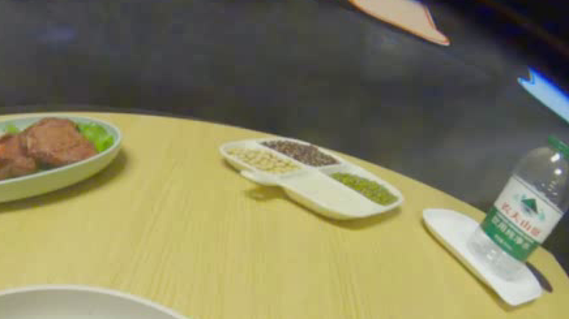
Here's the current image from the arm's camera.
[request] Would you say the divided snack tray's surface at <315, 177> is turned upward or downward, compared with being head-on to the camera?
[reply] upward
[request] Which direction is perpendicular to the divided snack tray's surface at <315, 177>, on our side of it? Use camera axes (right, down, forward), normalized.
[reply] x=0.24, y=-0.90, z=-0.37
